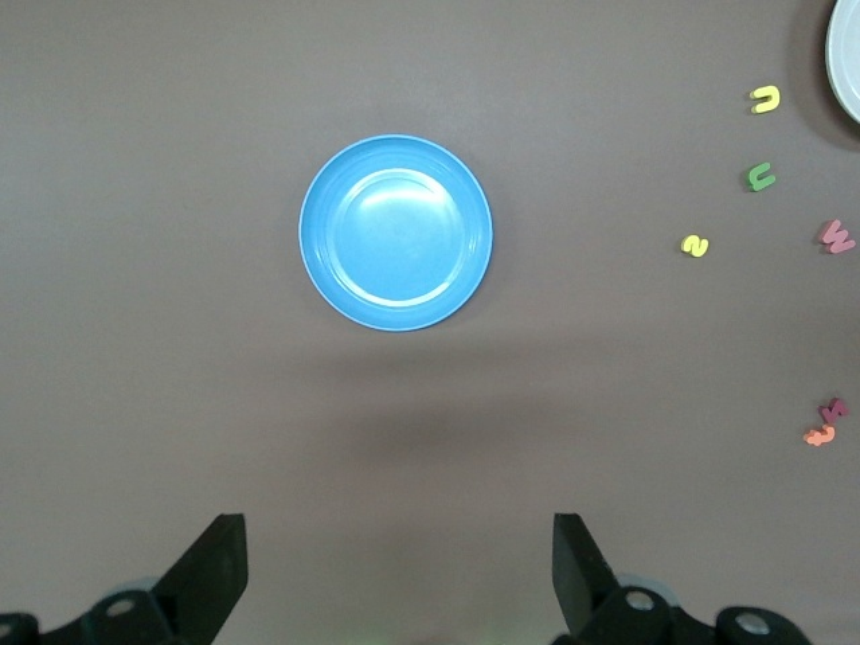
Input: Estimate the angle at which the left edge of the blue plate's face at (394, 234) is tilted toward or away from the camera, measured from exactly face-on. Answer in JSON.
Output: {"direction": "away", "degrees": 5}
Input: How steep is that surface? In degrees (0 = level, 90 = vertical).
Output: 1 deg.
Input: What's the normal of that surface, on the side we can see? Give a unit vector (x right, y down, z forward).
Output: (-0.02, 0.16, -0.99)
